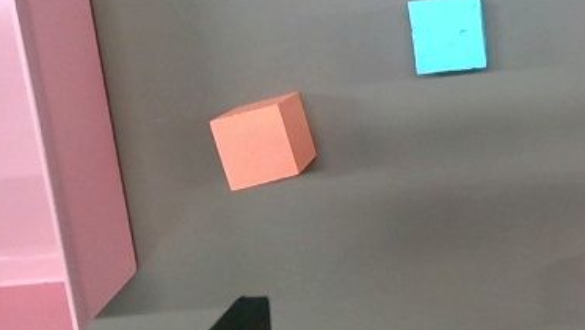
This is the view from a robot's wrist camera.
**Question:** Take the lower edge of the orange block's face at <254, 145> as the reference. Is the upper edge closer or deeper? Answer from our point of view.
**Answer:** Closer

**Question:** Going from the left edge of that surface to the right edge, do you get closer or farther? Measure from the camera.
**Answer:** Closer

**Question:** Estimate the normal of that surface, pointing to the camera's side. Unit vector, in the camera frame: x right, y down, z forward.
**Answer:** [-0.23, 0.28, -0.93]

